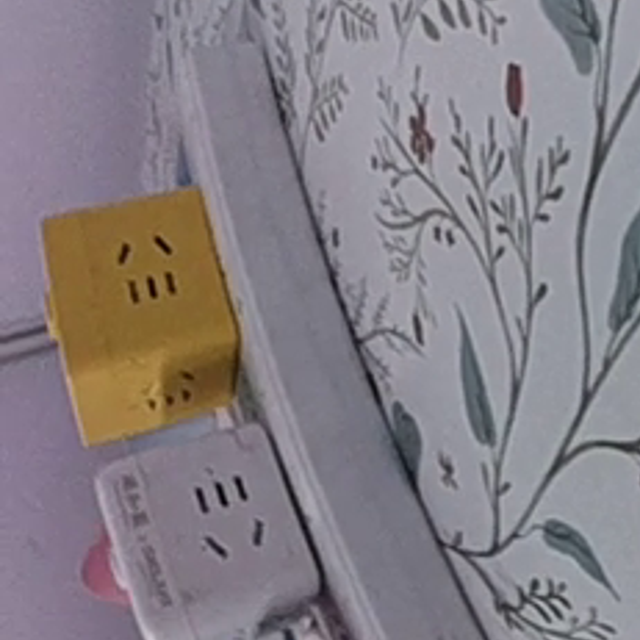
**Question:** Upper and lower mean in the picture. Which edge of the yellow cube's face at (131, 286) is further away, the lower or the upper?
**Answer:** the upper edge

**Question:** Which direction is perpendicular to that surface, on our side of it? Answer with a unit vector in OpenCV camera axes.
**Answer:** (0.14, -0.46, -0.88)

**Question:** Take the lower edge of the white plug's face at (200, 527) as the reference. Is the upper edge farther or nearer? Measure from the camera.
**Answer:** farther

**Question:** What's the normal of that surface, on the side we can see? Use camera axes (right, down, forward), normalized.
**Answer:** (0.15, -0.45, -0.88)

